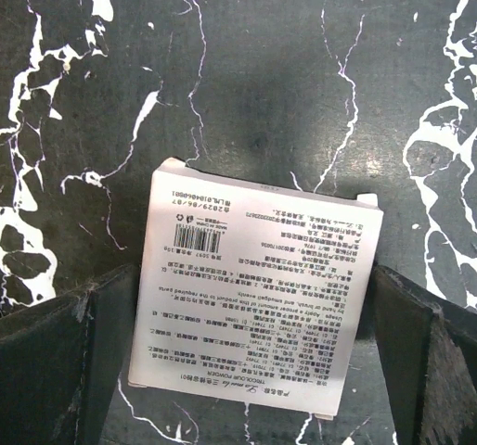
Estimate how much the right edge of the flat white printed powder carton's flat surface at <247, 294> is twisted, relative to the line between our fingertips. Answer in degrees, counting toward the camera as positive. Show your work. Normal (right, down, forward): [-0.09, 0.16, -0.98]
Line between the fingertips: [1.00, -0.01, -0.07]
Result: 1
